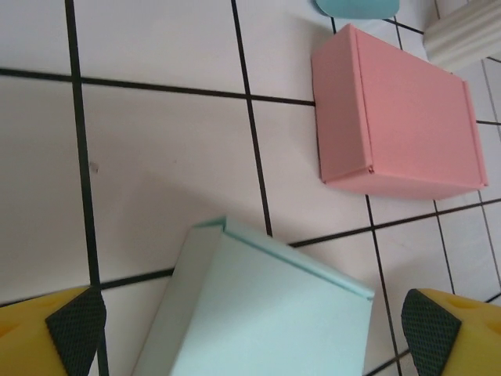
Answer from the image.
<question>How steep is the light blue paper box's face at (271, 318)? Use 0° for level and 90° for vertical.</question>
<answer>1°</answer>
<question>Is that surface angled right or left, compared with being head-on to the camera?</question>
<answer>right</answer>
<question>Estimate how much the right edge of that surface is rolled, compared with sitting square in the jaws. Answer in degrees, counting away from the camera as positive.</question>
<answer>31</answer>
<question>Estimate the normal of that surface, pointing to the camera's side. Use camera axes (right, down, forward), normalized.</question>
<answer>(0.51, -0.17, -0.84)</answer>
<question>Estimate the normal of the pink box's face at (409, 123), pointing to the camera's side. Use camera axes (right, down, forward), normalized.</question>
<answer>(0.50, -0.19, -0.84)</answer>
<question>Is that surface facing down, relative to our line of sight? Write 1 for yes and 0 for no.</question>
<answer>0</answer>
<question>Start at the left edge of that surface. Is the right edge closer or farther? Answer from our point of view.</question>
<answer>farther</answer>
